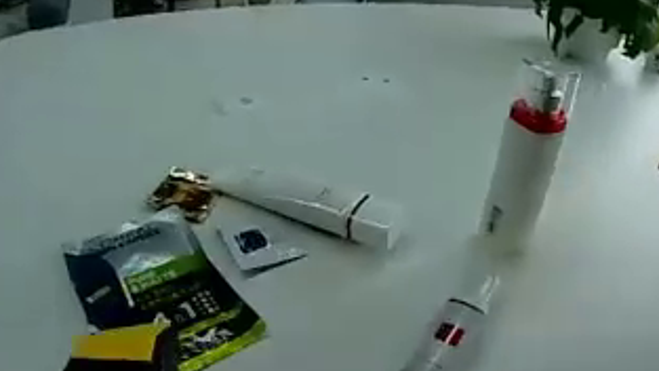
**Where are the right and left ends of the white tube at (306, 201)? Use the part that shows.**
(400, 227) and (213, 172)

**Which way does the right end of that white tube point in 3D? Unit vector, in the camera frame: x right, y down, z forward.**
[0.85, 0.22, -0.47]

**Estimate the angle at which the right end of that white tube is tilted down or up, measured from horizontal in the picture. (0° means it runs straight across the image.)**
17° down

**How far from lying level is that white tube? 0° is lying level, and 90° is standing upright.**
7°

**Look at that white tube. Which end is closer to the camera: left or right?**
the right end

